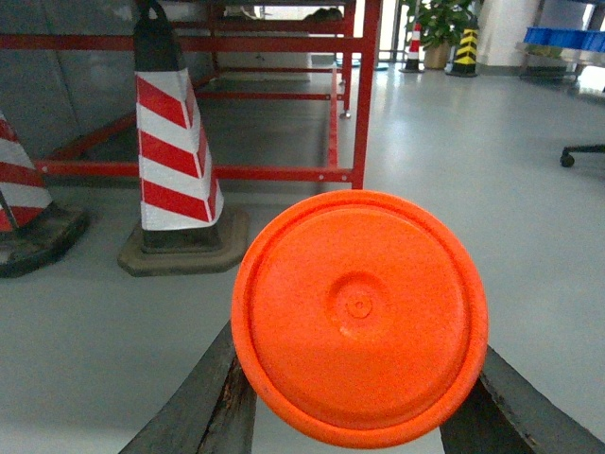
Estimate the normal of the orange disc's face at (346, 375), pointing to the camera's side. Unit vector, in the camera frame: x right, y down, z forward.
(-0.07, -0.19, -0.98)

